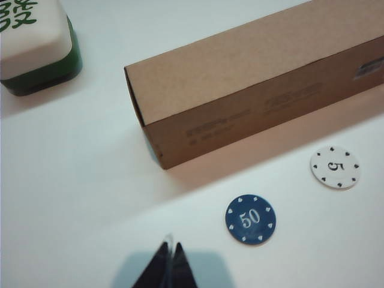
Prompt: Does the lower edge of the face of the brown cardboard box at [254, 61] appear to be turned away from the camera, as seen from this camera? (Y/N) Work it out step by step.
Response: Normal (right, down, forward): (-0.11, -0.49, -0.87)
Result: N

